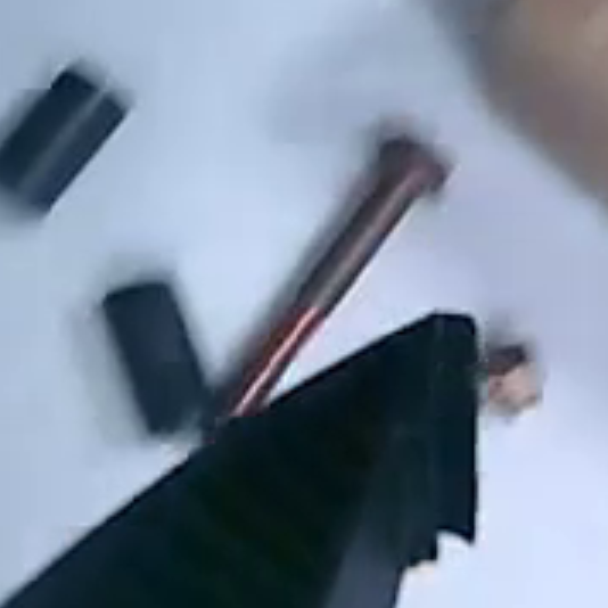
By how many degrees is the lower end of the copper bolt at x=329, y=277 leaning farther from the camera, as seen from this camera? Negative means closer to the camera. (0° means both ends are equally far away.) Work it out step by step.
Ends: lower x=230, y=415; upper x=423, y=144
Axis, upper to lower (right, down, forward): (-0.57, 0.81, -0.08)
Result: -6
